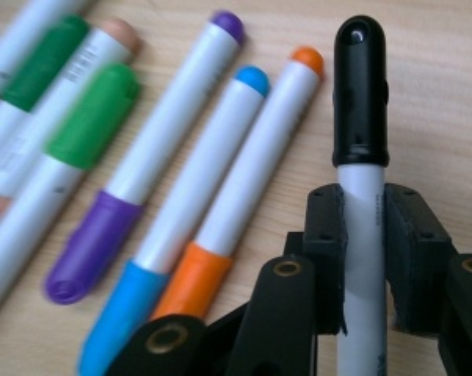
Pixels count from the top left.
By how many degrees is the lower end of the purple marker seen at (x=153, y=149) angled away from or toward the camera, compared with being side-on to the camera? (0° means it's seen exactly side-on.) 3 degrees away from the camera
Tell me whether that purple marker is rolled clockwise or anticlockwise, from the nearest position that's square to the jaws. Clockwise
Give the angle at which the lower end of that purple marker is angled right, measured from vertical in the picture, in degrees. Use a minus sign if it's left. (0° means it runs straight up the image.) -32
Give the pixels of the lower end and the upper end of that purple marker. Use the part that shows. (x=59, y=303) and (x=236, y=16)
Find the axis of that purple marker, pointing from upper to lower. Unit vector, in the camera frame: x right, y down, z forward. x=-0.49, y=0.87, z=0.03
